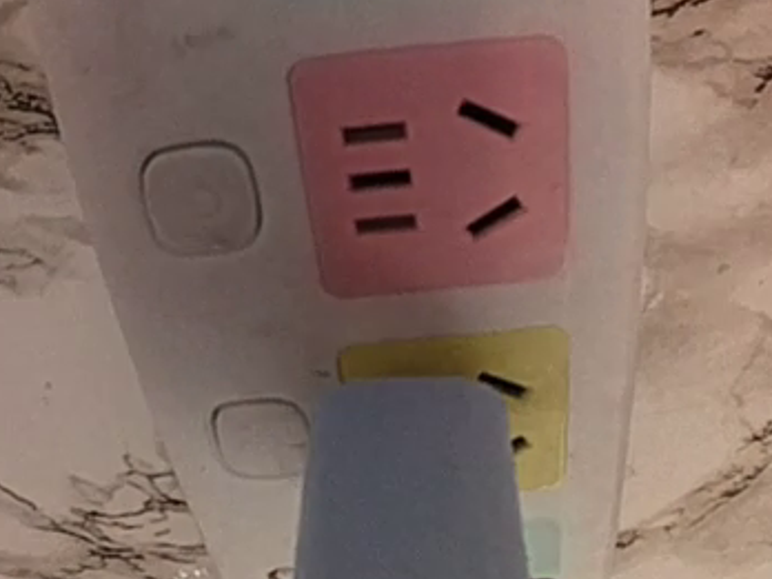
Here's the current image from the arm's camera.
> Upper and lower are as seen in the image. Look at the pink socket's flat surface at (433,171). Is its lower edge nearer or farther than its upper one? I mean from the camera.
farther
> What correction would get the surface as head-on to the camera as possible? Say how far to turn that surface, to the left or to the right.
turn it 4° left
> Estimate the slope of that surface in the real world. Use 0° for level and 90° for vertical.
1°
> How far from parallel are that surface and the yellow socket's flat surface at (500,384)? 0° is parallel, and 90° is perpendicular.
1°
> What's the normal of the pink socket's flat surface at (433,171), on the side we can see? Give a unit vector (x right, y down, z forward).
[0.01, 0.53, -0.85]
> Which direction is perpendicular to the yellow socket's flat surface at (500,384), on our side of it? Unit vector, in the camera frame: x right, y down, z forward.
[0.01, 0.52, -0.85]
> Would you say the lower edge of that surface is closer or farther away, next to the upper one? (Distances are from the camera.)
farther away
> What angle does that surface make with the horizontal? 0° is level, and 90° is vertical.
1°
